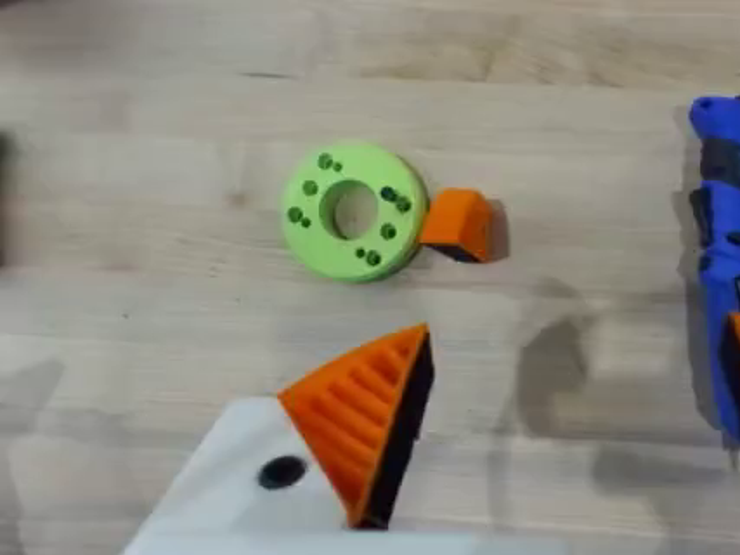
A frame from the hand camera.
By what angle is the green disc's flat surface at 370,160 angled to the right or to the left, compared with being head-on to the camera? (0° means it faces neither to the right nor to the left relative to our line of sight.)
left by 20 degrees

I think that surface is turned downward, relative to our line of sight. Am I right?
nope

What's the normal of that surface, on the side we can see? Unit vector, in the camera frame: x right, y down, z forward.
[-0.34, -0.09, -0.94]

